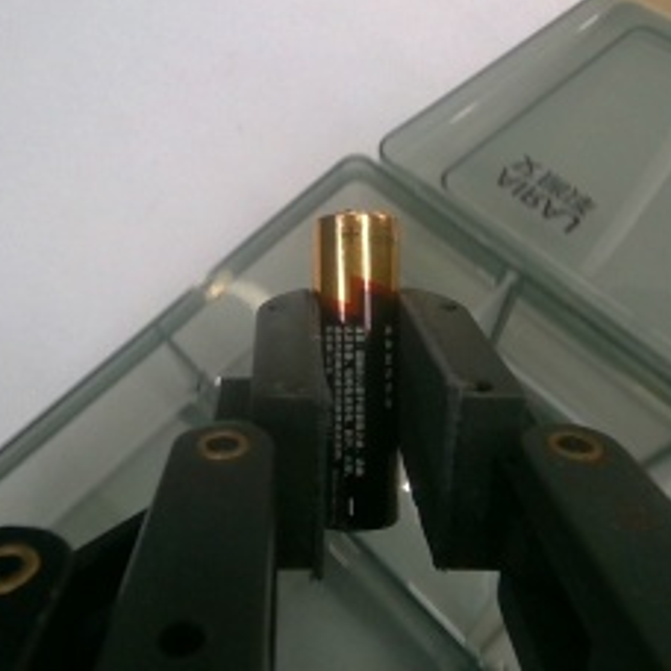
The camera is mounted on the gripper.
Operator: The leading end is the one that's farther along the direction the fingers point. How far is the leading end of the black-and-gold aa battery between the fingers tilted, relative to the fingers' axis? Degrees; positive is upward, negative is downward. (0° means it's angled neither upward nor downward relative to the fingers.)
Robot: 65
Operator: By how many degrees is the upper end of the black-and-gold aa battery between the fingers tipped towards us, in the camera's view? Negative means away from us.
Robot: -3
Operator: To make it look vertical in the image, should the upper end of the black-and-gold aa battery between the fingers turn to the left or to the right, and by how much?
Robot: turn it 1° right
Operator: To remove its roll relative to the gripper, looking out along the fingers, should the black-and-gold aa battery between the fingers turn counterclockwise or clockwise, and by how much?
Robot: 0°
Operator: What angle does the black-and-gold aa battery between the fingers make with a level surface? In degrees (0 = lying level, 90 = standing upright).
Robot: 19°
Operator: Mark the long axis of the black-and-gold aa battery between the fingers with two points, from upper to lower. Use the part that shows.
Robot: (362, 212) and (367, 528)
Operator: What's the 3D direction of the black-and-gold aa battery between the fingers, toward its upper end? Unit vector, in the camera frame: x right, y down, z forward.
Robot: (-0.01, -1.00, 0.10)
